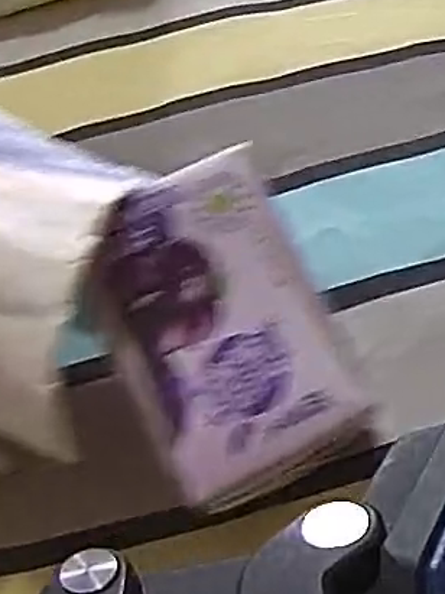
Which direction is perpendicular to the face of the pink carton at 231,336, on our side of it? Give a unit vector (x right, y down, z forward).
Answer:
[-0.11, -0.28, -0.95]
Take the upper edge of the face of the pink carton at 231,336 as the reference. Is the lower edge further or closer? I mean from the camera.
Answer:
Closer.
